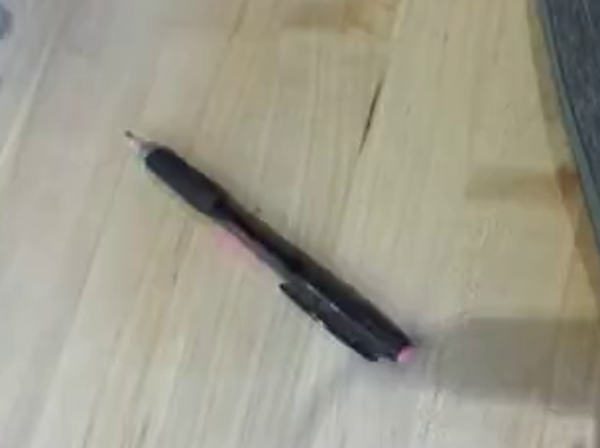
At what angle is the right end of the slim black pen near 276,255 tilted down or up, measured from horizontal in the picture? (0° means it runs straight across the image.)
40 degrees down
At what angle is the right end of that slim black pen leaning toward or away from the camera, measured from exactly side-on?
28 degrees toward the camera
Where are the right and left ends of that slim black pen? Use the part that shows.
405,362 and 127,131
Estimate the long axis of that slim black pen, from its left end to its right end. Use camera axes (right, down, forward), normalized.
x=0.67, y=0.59, z=-0.45
